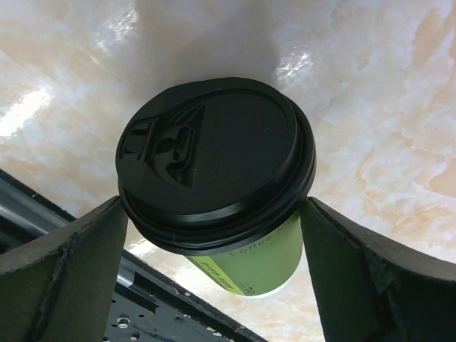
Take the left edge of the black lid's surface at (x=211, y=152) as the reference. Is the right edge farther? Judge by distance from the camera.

No

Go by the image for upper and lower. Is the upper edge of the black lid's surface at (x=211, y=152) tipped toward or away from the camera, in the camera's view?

Away

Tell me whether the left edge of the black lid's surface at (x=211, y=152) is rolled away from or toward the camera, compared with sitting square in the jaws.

Away

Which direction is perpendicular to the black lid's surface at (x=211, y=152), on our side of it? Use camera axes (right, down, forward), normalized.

[-0.19, -0.59, -0.79]

